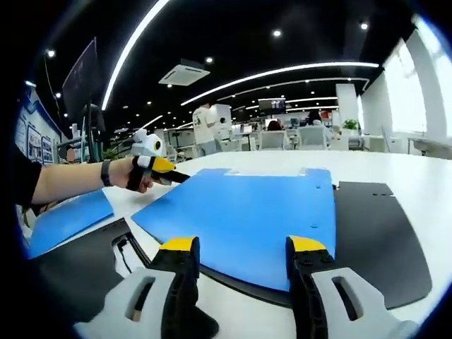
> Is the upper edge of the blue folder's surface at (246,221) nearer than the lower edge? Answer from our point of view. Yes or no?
No.
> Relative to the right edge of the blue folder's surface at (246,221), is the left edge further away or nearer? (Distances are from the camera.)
Further away.
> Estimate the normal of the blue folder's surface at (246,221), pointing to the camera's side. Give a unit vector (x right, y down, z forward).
[-0.22, -0.93, -0.29]
